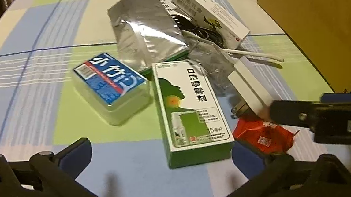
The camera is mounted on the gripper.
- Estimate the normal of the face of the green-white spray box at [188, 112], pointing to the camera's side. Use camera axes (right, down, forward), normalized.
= [0.06, -0.68, -0.74]
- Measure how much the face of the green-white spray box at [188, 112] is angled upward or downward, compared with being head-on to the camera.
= up by 39 degrees
